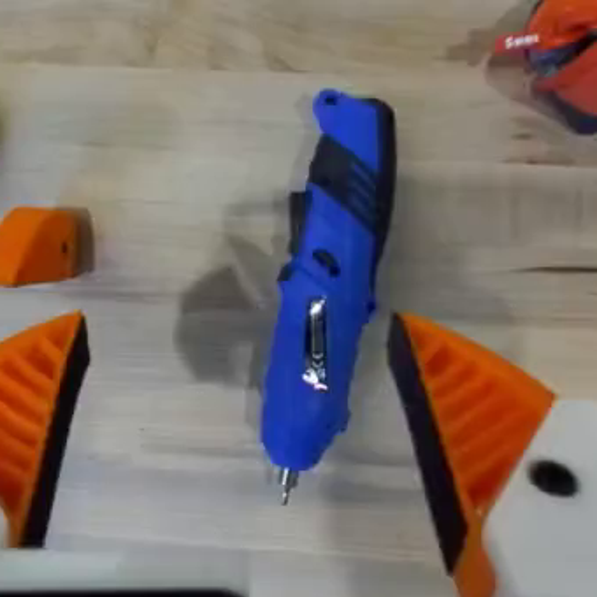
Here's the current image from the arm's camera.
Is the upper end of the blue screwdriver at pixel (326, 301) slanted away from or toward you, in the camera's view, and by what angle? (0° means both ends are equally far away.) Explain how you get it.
Ends: upper (371, 95); lower (282, 502)
Axis, lower to upper (right, down, forward): [0.21, -0.98, -0.02]
Result: Toward by 1°
